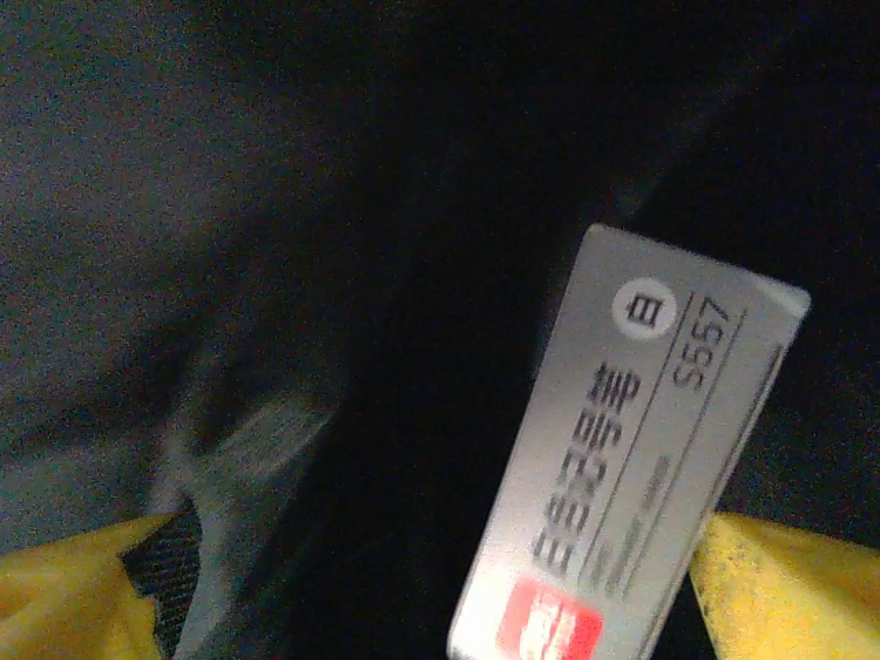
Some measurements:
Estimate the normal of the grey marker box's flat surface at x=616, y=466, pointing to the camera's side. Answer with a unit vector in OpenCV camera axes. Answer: (-0.24, 0.04, -0.97)
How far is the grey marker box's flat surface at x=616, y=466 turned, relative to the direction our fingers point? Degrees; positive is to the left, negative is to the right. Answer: 15
